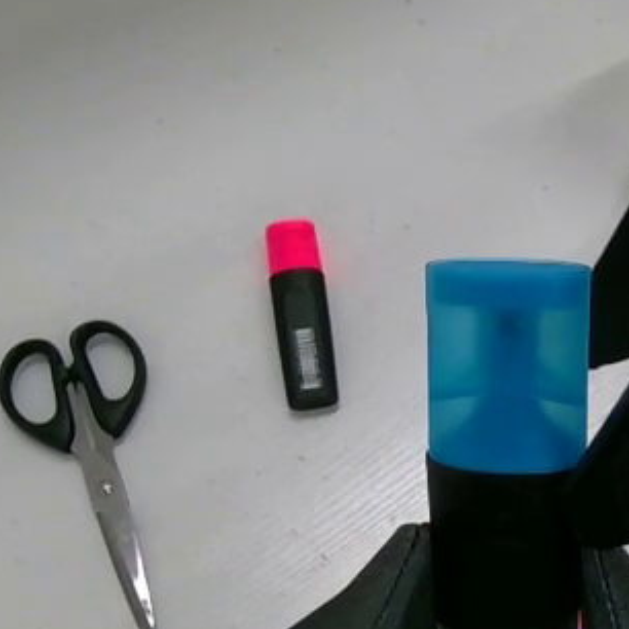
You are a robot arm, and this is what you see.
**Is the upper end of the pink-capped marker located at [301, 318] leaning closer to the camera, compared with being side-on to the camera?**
no

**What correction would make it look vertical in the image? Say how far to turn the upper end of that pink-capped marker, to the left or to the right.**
turn it right by 8°

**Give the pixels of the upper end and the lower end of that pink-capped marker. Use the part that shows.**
[289, 222] and [314, 410]

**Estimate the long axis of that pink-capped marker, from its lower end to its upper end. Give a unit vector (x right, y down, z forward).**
[-0.10, -0.84, 0.53]

